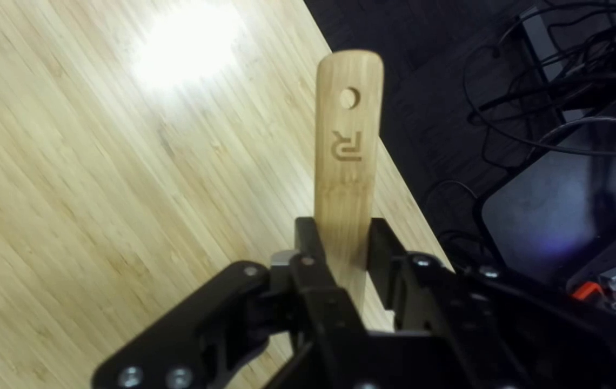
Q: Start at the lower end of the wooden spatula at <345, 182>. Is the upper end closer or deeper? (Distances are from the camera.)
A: closer
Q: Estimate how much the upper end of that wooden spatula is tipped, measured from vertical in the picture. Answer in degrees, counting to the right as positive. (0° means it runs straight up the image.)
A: 0
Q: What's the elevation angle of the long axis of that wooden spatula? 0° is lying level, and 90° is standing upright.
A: 11 degrees
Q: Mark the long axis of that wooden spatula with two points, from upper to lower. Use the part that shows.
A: <346, 50> and <345, 310>
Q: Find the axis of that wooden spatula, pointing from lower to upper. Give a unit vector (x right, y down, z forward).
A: (-0.02, -0.97, -0.26)
